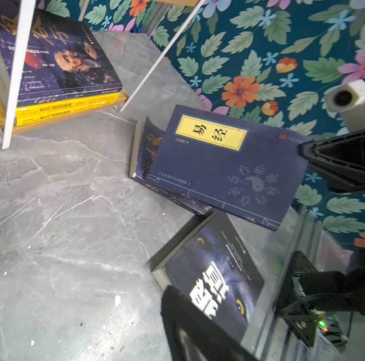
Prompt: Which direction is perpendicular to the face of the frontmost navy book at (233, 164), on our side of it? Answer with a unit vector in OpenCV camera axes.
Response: (0.17, 0.05, -0.98)

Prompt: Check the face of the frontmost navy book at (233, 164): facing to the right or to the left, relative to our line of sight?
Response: Right.

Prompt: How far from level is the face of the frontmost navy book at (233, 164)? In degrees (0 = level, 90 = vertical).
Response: 52 degrees.

